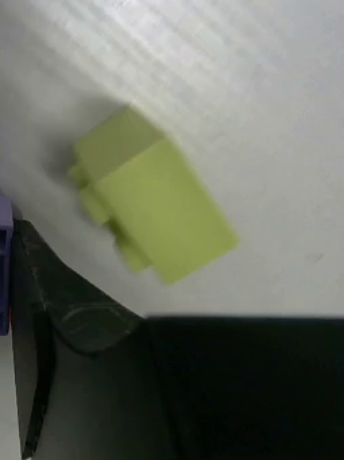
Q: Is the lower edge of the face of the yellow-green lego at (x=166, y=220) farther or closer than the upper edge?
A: Farther
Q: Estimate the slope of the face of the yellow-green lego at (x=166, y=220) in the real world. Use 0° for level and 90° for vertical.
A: 3°
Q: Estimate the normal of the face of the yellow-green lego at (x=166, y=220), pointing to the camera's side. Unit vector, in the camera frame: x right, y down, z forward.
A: [0.28, 0.38, -0.88]
